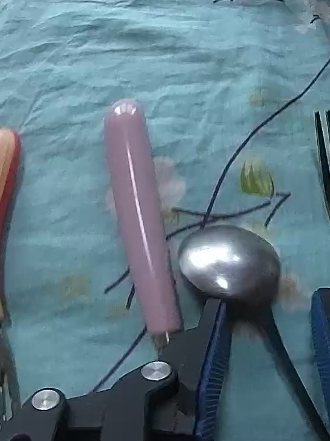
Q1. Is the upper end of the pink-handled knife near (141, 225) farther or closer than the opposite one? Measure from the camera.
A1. farther

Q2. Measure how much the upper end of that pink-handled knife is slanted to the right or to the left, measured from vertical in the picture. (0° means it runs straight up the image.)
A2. left by 11°

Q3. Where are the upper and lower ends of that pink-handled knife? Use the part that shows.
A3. (122, 99) and (170, 349)

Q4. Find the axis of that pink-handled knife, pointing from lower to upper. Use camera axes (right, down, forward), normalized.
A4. x=-0.20, y=-0.90, z=0.39

